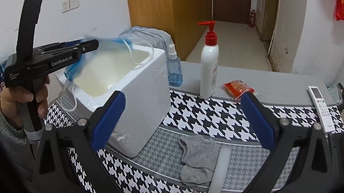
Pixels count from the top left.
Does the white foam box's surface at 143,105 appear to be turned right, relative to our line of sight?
yes
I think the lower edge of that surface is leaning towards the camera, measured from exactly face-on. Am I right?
no
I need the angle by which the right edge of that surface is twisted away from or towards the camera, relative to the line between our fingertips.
away from the camera by 66 degrees
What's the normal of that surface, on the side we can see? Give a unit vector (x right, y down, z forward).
[0.88, 0.28, -0.38]
